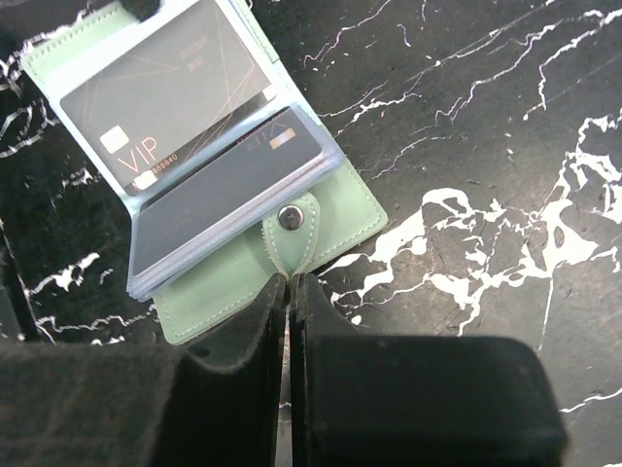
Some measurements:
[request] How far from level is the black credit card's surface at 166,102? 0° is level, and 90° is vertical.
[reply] 16 degrees
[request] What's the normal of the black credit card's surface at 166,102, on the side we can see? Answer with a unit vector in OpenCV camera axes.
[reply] (0.02, 0.08, -1.00)
